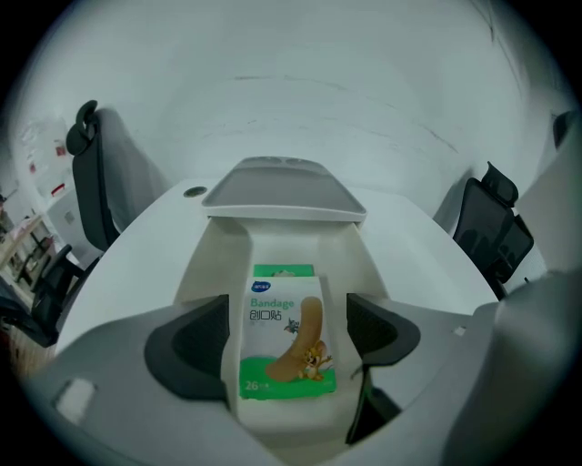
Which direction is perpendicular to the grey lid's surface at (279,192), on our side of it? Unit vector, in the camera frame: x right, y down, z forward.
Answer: (0.09, -0.74, -0.67)
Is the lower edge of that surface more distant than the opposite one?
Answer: No
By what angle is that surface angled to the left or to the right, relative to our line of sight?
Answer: Right by 6°
